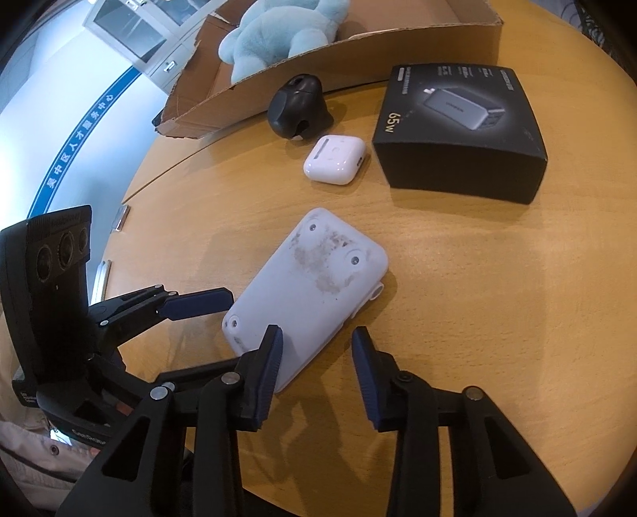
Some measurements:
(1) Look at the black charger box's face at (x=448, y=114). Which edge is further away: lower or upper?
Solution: The upper edge.
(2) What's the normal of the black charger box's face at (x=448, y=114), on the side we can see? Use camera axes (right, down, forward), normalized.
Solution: x=-0.45, y=-0.34, z=-0.83
